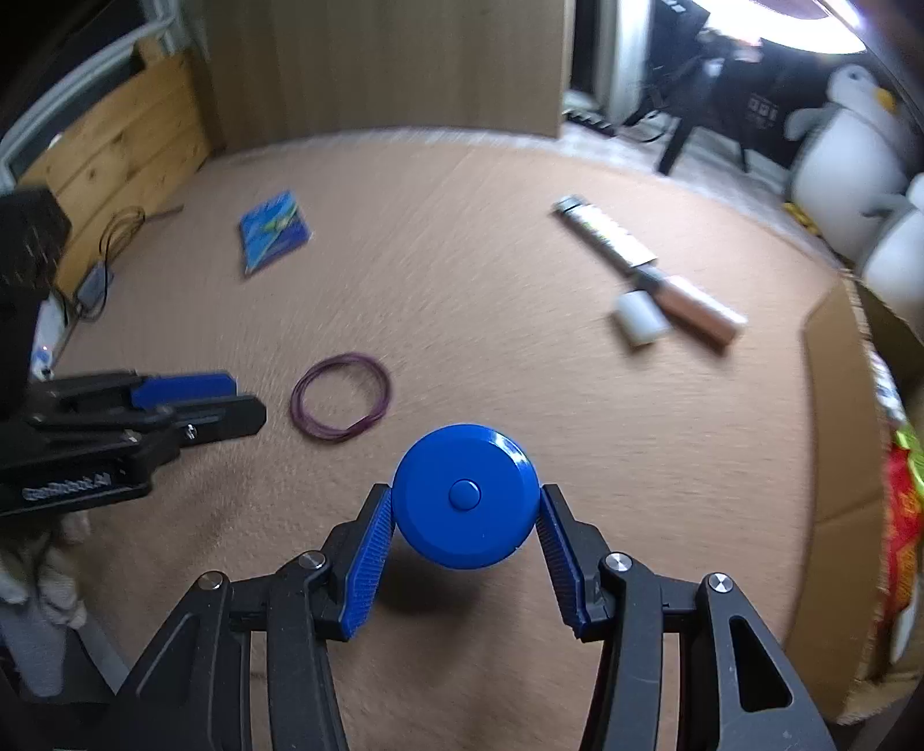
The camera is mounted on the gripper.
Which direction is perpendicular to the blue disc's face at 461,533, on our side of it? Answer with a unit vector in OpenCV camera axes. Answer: x=-0.06, y=-0.39, z=-0.92
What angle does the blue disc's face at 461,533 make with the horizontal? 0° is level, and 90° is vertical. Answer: 7 degrees.
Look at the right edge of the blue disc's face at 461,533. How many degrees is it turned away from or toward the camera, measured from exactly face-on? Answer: Toward by 3 degrees.
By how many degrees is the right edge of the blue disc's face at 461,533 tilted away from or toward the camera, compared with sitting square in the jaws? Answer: Toward by 3 degrees.
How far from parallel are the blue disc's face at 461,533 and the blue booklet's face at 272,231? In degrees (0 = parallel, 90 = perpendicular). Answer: 5 degrees.
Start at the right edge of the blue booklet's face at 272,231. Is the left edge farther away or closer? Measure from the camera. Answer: Farther away.
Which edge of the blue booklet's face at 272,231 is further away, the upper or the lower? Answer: Upper.
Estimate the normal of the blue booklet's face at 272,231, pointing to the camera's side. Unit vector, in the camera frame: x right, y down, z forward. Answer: x=-0.08, y=-0.47, z=-0.88
